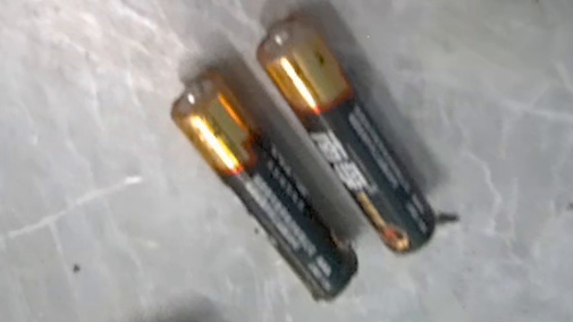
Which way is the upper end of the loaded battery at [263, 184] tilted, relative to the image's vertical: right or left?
Left
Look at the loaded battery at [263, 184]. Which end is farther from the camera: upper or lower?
Lower
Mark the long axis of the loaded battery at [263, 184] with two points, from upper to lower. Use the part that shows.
[187, 85] and [343, 288]
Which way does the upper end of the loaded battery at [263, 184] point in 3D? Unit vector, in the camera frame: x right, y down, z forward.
x=-0.55, y=-0.67, z=-0.49
